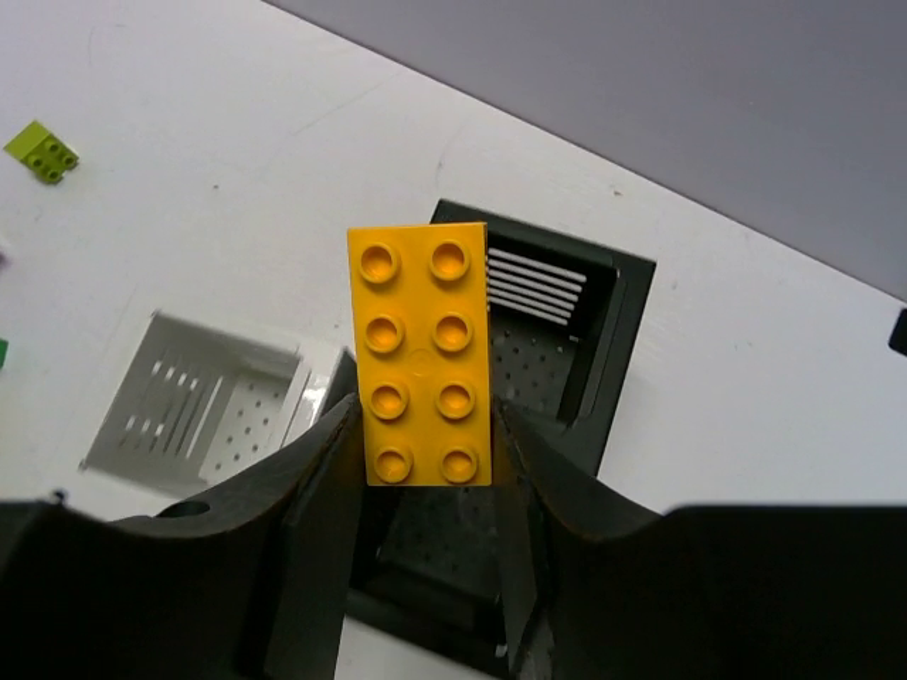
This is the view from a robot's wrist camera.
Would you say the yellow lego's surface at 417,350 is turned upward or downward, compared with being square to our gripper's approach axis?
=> Up.
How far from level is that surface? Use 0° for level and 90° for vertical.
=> 25 degrees.
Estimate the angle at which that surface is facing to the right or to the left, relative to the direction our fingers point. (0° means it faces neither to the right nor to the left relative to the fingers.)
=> Left by 7 degrees.
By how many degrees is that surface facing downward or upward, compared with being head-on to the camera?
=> Down by 8 degrees.
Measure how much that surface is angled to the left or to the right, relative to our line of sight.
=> Left by 9 degrees.
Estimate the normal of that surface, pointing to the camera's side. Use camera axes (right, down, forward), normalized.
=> x=-0.10, y=0.12, z=-0.99
